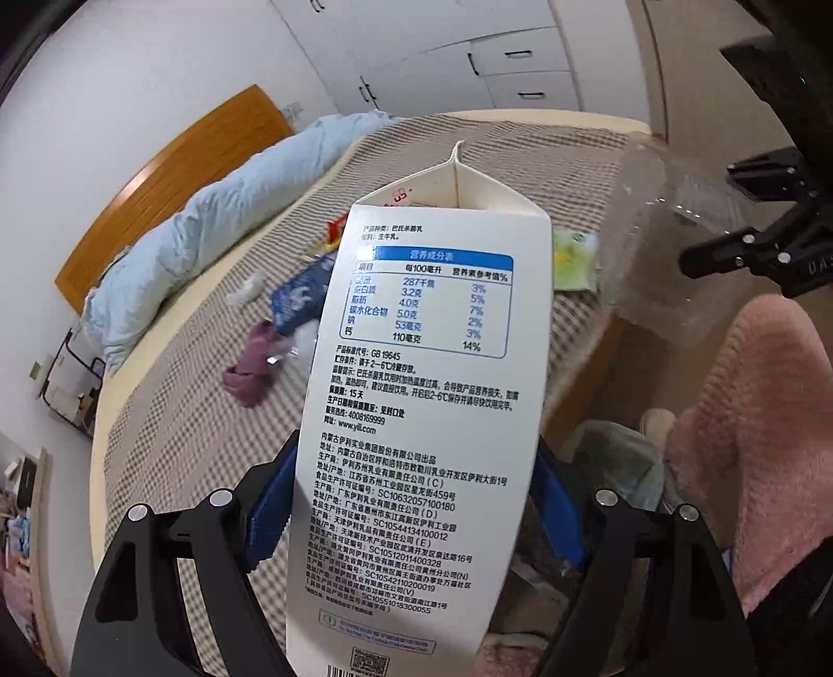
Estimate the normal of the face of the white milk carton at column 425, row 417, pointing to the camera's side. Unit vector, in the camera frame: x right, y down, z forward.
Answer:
(-0.19, -0.24, -0.95)
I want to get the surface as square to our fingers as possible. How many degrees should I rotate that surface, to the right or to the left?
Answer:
Turn it 14° right.
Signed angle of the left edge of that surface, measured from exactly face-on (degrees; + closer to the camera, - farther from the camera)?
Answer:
-9
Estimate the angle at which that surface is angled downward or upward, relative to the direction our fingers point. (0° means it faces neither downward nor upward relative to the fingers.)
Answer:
27° up.
